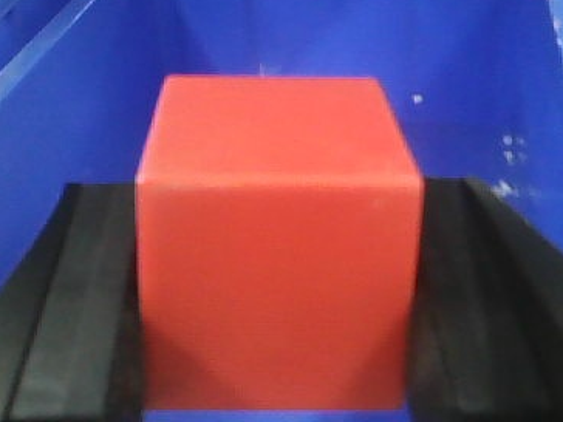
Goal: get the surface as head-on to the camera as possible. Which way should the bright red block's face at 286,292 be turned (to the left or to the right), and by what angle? turn it to the left by 9 degrees
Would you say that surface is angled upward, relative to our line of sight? no
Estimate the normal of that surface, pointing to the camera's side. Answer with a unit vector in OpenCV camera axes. (0.11, 0.59, -0.80)
